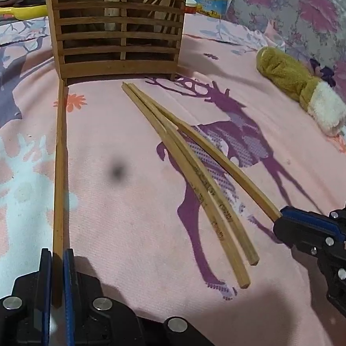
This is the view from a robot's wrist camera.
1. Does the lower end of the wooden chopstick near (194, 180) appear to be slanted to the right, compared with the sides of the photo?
Yes
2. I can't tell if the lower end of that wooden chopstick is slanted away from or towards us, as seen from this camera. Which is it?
Towards
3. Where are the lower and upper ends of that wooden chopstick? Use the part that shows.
(246, 287) and (123, 83)
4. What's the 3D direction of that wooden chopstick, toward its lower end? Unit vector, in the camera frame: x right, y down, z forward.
[0.46, 0.74, -0.48]
